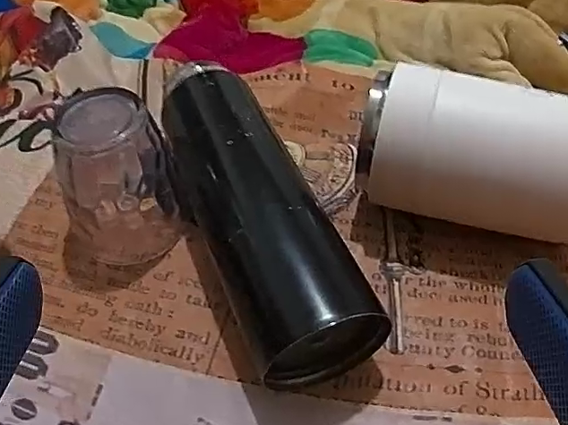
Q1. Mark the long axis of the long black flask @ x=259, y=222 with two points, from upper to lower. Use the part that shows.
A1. x=182, y=67 and x=340, y=374

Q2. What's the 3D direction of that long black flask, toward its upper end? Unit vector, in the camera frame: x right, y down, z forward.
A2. x=-0.39, y=-0.70, z=0.59

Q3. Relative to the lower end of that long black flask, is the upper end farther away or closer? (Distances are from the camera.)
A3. farther away

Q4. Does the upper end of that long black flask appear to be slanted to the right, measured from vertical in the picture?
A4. no

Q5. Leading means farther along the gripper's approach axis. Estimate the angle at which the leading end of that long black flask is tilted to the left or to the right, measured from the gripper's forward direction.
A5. 24° to the left

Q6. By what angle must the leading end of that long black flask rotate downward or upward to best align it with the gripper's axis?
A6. turn it 24° downward

